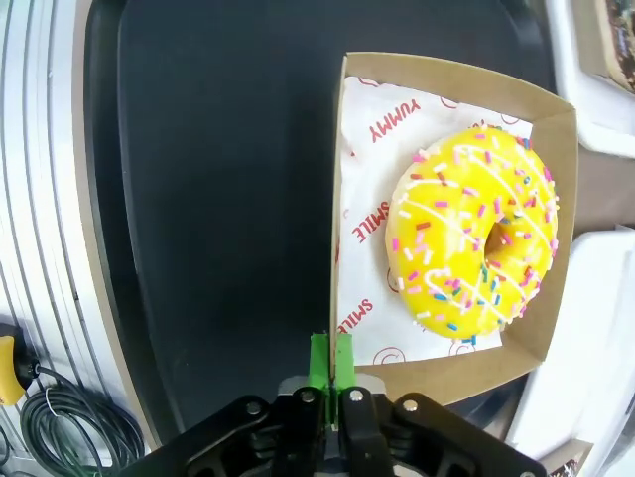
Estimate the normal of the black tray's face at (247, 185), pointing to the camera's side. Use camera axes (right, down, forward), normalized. (0.21, 0.22, -0.95)
